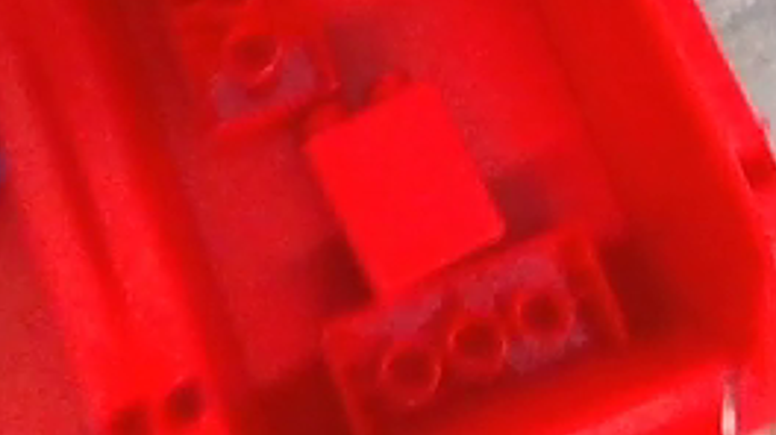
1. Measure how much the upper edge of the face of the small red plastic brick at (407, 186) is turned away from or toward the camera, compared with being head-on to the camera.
2 deg away from the camera.
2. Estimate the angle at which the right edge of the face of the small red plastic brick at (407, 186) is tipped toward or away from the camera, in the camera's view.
3 deg away from the camera.
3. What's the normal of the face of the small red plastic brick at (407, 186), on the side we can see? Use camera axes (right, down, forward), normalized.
[0.03, 0.00, -1.00]
